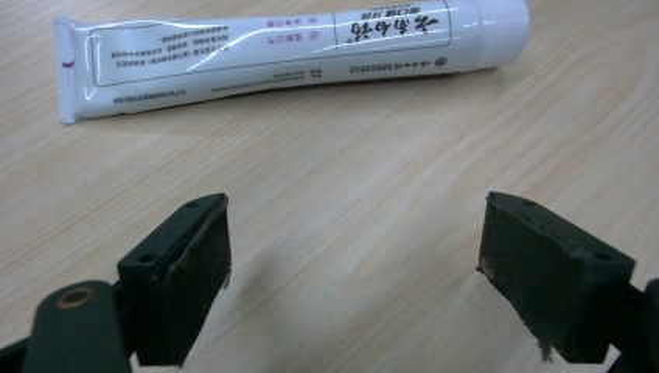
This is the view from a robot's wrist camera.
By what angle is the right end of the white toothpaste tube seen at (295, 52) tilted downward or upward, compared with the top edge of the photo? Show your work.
Ends: right (527, 34); left (43, 74)
Result: 5° up.
